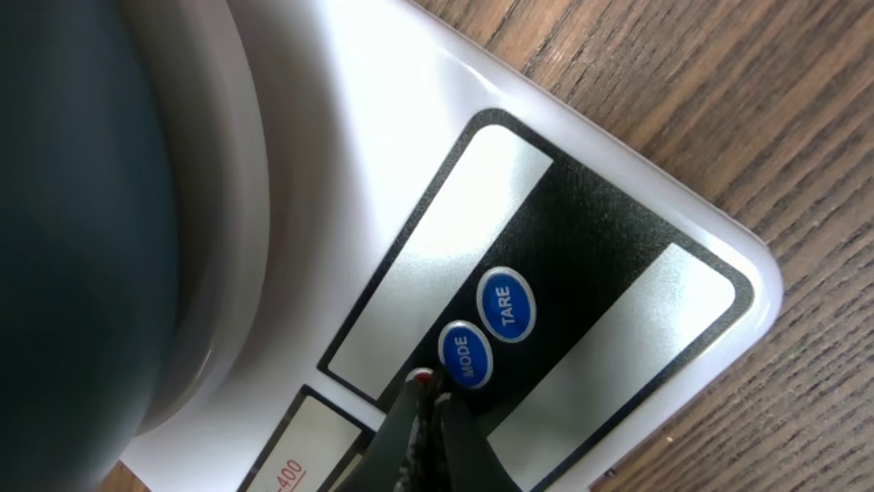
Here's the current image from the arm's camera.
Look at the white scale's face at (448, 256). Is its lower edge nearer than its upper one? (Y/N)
N
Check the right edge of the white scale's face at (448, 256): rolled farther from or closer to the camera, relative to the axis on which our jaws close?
closer
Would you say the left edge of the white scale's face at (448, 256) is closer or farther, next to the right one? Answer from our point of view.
farther
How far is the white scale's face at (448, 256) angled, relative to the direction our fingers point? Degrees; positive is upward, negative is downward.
10
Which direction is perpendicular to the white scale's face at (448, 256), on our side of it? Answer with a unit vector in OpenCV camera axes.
[-0.27, 0.27, -0.92]
